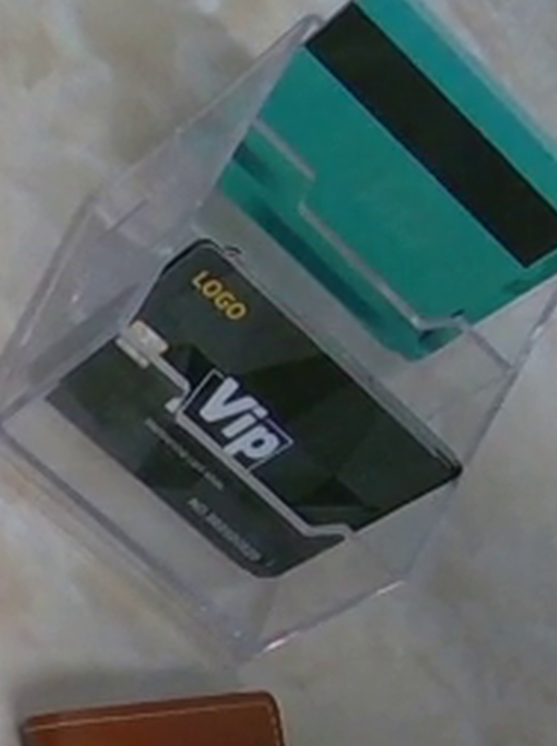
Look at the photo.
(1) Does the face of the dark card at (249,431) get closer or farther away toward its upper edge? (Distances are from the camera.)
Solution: closer
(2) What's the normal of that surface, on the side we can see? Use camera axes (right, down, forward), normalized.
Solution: [0.06, 0.53, -0.85]
